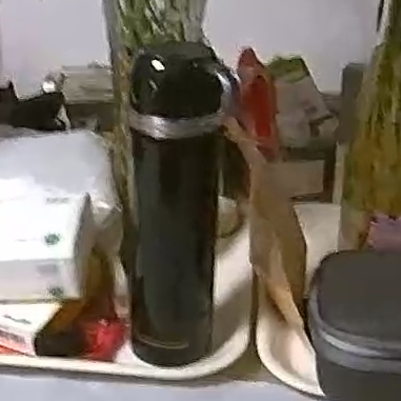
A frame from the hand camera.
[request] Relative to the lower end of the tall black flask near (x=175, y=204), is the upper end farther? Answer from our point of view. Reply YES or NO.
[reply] NO
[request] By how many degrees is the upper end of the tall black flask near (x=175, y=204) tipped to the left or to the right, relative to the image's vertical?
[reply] 2 degrees right
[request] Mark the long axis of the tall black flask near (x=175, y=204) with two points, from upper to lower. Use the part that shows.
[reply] (x=181, y=43) and (x=167, y=366)
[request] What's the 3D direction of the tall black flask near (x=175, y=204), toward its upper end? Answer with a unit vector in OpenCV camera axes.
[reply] (0.06, -0.90, -0.44)
